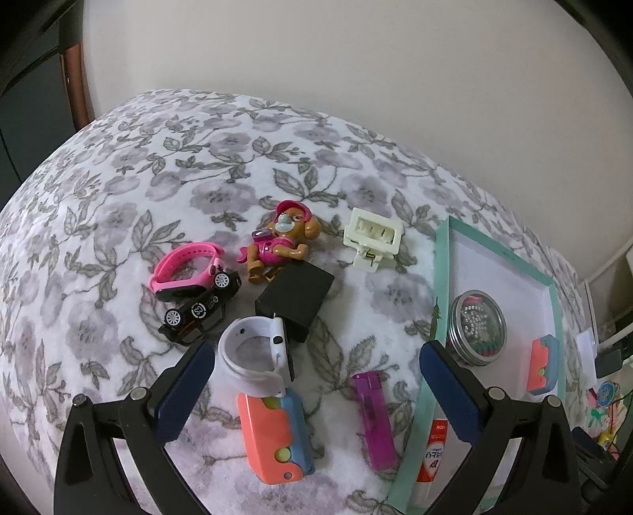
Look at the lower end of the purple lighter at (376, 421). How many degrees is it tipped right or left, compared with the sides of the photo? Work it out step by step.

Ends: lower (385, 470); upper (365, 371)
Result: 11 deg right

